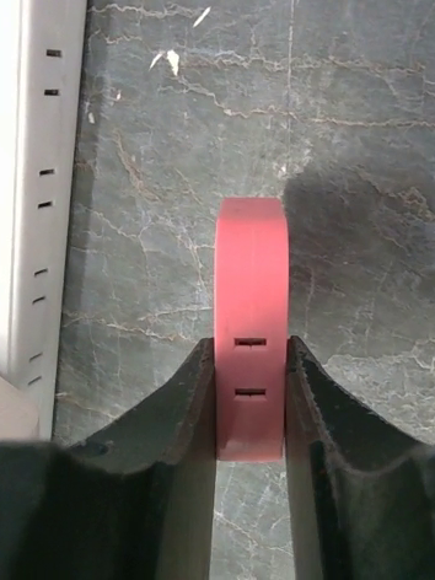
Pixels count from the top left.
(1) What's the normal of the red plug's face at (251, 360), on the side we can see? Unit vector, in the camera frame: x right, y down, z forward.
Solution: [-0.07, 0.23, -0.97]
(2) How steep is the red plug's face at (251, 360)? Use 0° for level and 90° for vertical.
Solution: 25°
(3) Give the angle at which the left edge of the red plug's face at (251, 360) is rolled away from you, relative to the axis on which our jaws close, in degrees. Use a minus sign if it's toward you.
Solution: 0
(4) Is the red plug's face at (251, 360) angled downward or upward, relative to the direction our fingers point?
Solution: upward
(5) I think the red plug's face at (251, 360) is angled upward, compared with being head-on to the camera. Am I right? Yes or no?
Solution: no
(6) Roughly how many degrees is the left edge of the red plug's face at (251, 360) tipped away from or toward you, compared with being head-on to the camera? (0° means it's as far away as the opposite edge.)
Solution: away from me by 1°
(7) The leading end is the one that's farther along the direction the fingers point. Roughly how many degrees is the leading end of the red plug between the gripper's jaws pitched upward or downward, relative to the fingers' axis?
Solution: upward by 51°
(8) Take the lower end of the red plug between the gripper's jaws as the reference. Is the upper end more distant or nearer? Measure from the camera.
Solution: nearer
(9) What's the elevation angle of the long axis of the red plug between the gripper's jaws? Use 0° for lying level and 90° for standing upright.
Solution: 7°
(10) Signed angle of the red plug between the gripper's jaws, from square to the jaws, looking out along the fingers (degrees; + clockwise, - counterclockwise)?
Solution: 1
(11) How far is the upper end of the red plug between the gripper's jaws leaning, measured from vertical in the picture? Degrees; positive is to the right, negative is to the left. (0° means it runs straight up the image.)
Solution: 1
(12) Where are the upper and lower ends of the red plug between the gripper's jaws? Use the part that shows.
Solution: (253, 197) and (249, 461)
